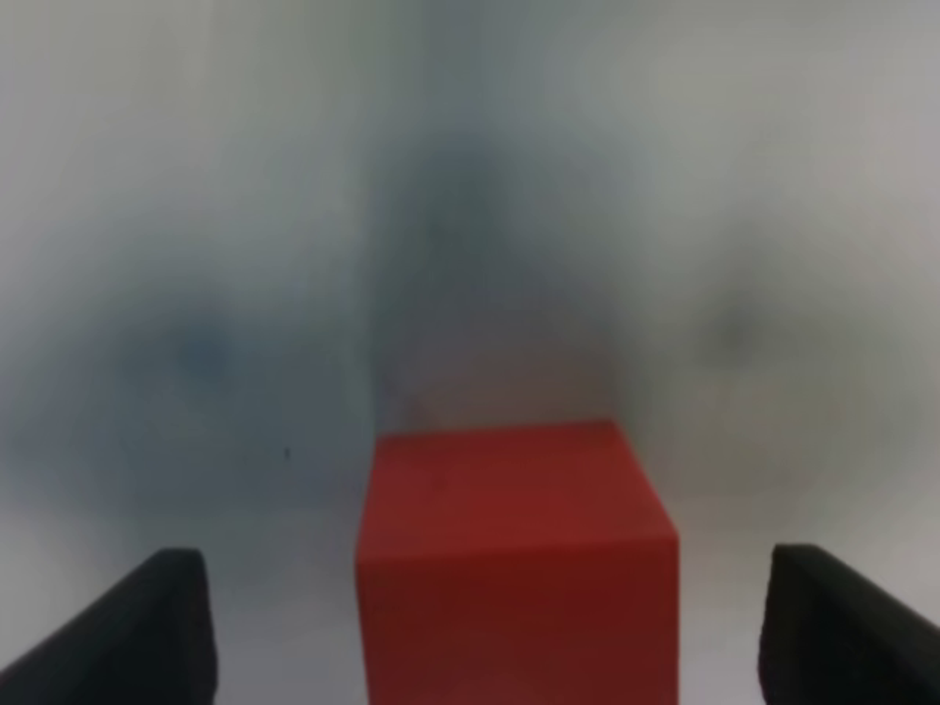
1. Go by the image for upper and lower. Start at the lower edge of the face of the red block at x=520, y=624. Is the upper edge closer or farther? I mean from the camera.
closer
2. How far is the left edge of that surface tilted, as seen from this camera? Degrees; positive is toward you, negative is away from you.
4
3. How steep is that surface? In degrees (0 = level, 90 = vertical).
3 deg
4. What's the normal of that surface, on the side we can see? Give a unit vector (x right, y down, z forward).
(0.02, 0.23, -0.97)
